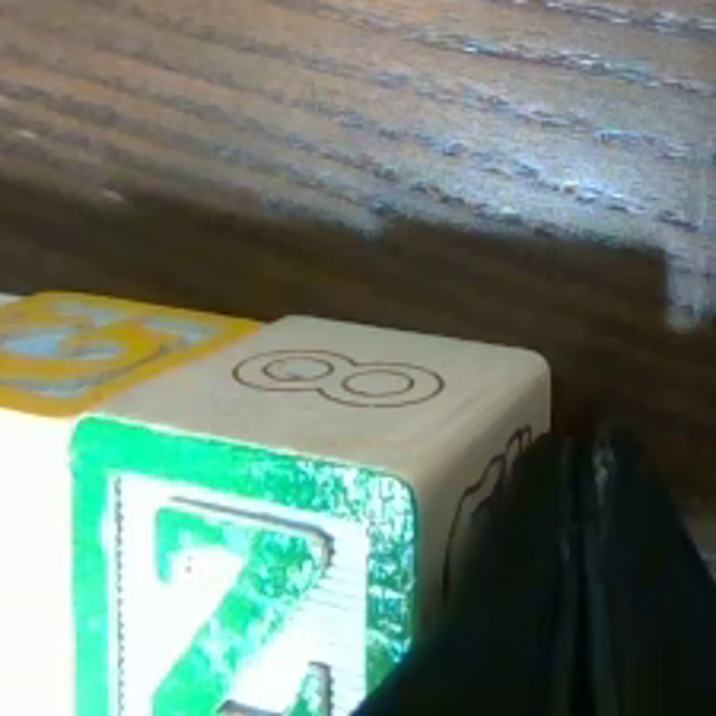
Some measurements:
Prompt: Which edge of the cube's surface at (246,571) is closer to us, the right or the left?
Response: right

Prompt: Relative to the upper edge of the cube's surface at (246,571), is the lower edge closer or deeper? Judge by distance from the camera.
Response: deeper

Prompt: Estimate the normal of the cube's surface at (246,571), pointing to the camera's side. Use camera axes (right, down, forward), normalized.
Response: (-0.43, 0.28, -0.86)

